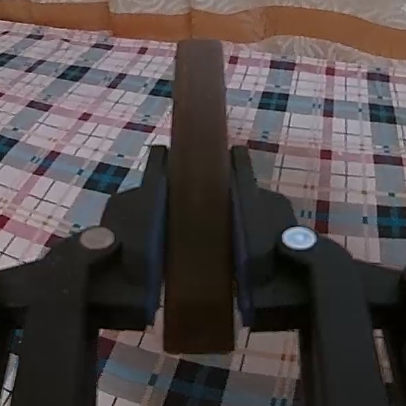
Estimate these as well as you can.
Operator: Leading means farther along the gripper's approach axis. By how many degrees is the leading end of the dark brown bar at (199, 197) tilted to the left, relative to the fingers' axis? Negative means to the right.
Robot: 0
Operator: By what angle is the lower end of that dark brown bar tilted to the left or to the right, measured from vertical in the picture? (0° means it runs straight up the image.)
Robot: to the right by 1 deg
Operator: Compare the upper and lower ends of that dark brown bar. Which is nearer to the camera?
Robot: the lower end
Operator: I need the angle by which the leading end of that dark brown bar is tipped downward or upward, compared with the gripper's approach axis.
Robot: upward by 31 deg
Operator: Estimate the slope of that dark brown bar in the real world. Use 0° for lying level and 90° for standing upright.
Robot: 19 deg
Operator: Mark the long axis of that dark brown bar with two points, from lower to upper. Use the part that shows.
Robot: (200, 353) and (197, 39)
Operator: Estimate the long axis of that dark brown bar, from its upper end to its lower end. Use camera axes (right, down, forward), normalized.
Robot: x=0.01, y=0.92, z=-0.39
